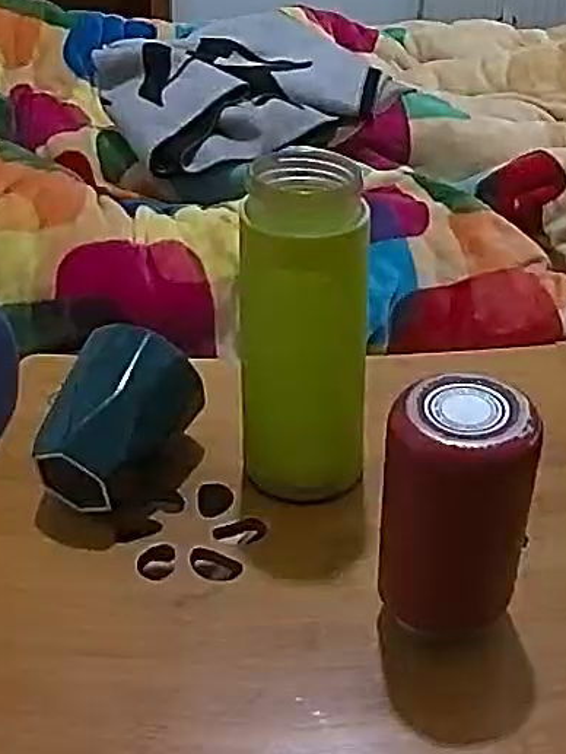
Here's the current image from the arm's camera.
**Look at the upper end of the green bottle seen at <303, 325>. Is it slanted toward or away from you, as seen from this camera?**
Toward

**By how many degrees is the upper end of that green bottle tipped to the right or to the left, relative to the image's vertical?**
0 degrees

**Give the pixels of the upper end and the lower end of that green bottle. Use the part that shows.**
<303, 147> and <305, 501>

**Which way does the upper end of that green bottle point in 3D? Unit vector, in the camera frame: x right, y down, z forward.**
(-0.01, -0.82, -0.57)

